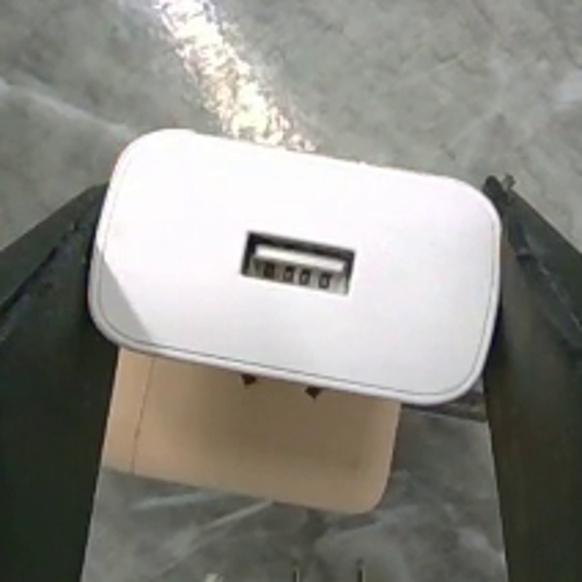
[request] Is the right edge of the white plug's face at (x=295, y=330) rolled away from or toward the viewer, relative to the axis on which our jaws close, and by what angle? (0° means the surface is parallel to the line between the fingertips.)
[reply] 3° away
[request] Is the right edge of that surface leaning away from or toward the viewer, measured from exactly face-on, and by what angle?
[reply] 0°
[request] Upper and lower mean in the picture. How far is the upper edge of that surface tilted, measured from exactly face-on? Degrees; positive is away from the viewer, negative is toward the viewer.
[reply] 0
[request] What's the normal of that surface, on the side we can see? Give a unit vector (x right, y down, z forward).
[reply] [-0.01, -0.03, -1.00]
